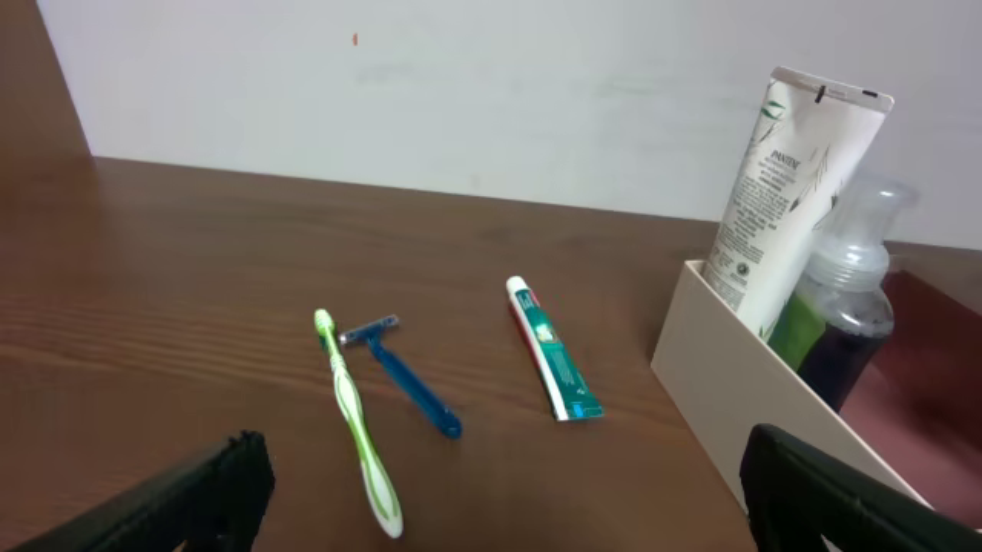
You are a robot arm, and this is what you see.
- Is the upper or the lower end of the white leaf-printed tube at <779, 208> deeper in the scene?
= The lower end
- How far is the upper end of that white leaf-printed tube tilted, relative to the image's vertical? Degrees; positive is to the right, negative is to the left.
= 23
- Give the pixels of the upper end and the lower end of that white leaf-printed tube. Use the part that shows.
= <835, 75> and <731, 325>
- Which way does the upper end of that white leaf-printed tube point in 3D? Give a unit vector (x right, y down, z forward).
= (0.16, -0.90, -0.41)
